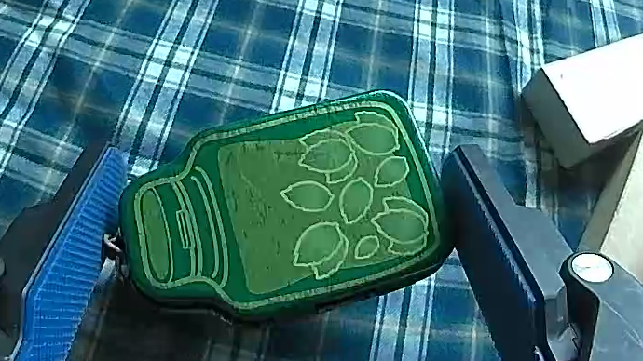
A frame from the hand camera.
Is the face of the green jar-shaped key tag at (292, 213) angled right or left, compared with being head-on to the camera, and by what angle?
3 degrees right

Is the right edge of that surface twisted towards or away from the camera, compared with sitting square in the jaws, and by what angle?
1 degree away from the camera

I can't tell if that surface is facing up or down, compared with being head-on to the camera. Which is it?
up

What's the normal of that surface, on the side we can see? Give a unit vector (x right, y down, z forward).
[0.09, -0.32, -0.94]

